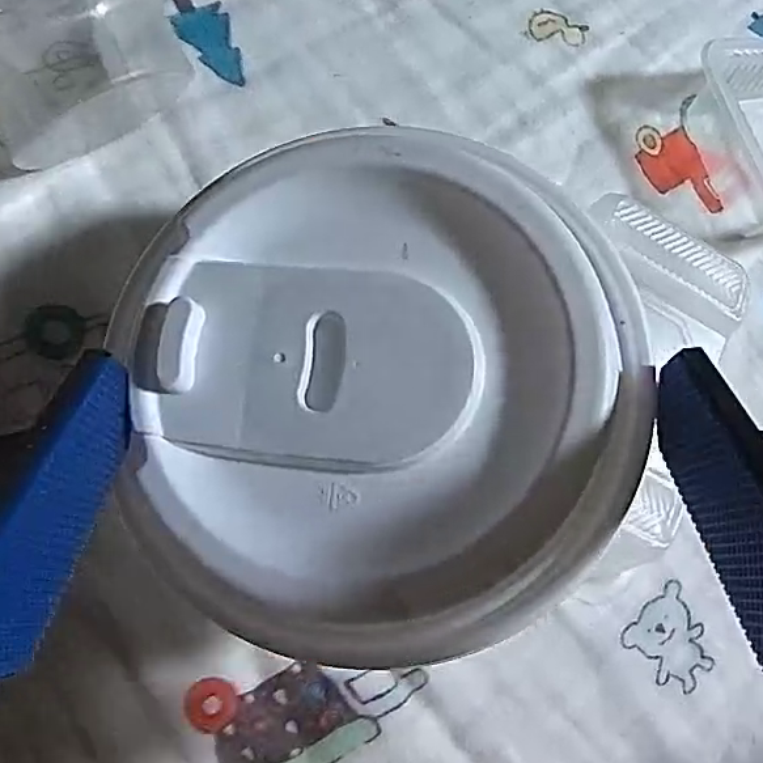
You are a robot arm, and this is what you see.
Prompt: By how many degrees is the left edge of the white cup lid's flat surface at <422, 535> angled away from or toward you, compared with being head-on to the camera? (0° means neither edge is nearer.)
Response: away by 2°

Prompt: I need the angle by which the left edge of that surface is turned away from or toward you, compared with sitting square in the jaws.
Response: away by 5°

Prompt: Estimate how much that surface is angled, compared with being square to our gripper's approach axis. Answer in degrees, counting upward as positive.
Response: 40

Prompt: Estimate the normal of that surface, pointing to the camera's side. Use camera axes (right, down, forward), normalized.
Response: [-0.08, -0.15, -0.99]

